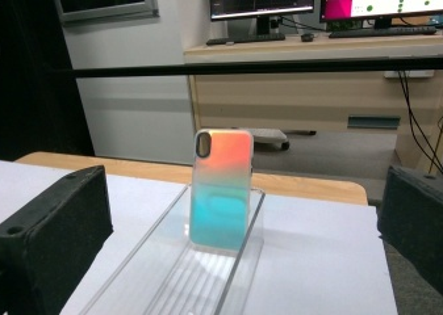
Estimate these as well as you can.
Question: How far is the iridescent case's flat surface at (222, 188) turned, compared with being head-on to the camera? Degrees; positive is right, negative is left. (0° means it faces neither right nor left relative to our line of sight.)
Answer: -16

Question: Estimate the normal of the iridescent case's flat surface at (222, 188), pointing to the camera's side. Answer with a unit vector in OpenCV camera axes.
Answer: (-0.28, 0.00, -0.96)

